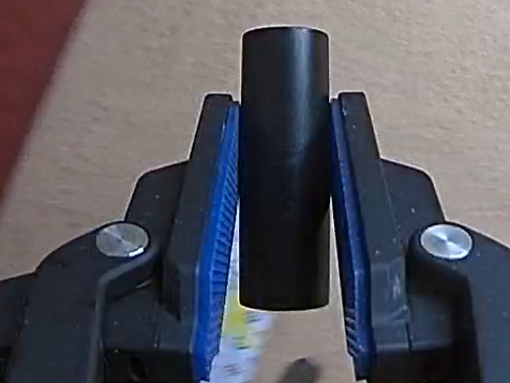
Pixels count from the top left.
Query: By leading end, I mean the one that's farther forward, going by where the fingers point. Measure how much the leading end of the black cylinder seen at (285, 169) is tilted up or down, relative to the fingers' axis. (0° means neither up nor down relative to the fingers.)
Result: up by 58°
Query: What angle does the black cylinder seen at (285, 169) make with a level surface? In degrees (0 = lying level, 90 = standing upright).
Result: 13°
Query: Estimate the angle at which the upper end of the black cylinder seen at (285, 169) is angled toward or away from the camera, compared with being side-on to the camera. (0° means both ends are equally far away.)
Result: toward by 3°
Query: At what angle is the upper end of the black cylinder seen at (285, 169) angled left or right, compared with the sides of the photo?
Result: right by 3°
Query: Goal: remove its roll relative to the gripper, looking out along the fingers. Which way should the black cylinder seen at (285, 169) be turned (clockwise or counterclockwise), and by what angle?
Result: turn it counterclockwise by 3°
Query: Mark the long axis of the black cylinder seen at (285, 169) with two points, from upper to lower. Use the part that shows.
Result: (292, 27) and (278, 311)
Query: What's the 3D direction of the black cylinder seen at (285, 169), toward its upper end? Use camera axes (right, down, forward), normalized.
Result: x=0.05, y=-0.99, z=-0.08
